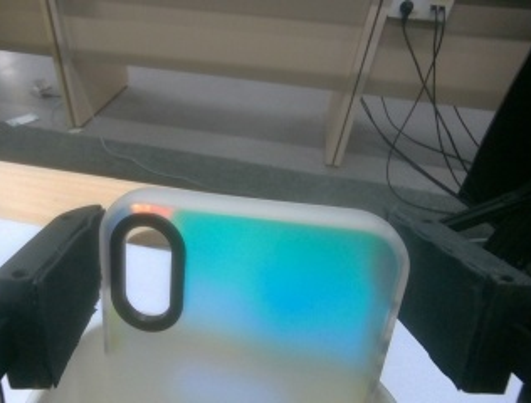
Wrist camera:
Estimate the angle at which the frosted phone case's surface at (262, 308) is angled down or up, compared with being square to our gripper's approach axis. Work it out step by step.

Normal (right, down, forward): [0.07, 0.35, -0.94]
Fingers: [-0.16, -0.31, 0.94]
Result: down by 2 degrees

